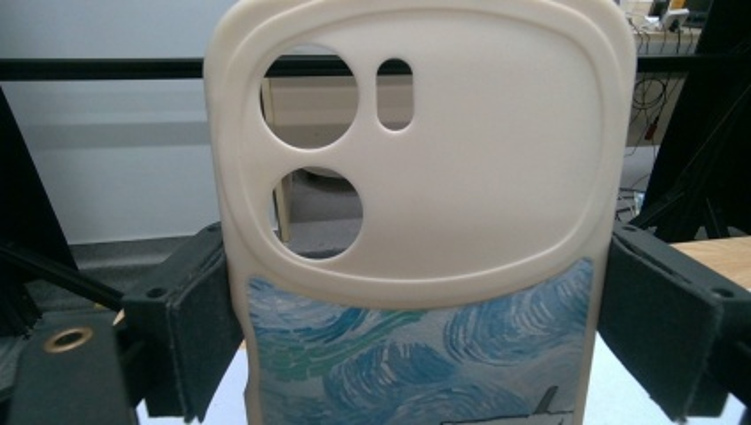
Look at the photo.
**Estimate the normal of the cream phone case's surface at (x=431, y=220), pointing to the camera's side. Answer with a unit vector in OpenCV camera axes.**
x=0.04, y=0.22, z=-0.97

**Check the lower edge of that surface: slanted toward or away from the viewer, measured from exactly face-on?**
Away.

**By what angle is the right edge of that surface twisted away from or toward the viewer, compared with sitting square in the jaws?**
Away by 2 degrees.

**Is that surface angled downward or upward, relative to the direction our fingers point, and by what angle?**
Up by 5 degrees.

